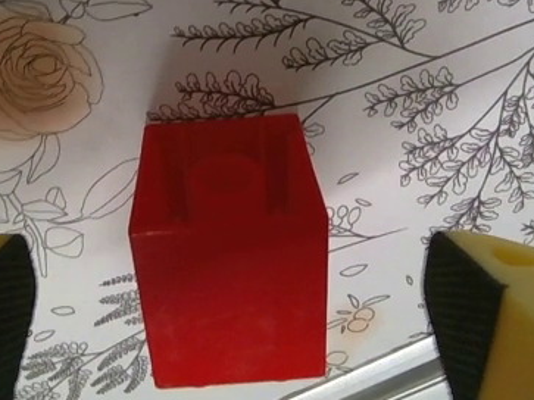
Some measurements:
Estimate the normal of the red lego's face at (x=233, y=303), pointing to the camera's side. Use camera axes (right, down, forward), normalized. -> (0.09, 0.64, -0.76)
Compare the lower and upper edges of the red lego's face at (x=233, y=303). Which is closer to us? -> Upper.
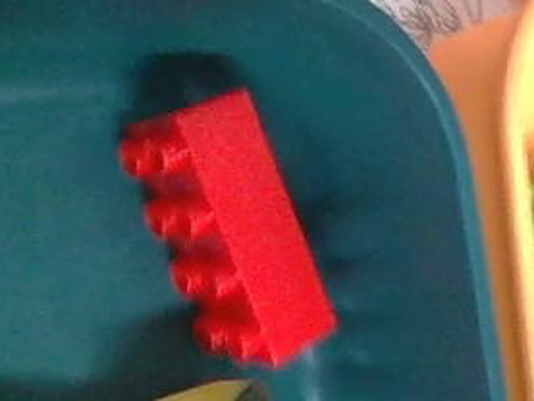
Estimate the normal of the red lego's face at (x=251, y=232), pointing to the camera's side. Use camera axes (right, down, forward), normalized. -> (0.43, -0.01, -0.90)
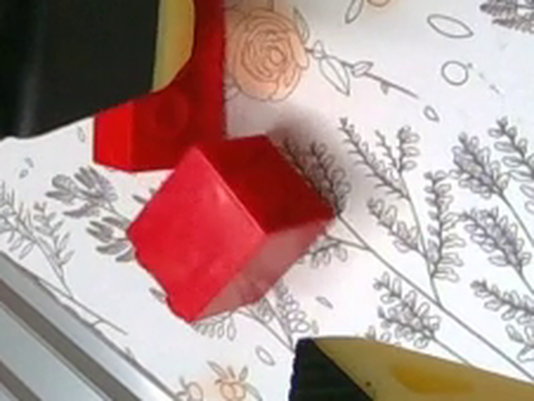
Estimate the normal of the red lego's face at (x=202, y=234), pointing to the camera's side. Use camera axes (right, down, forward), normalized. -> (-0.53, 0.18, -0.83)
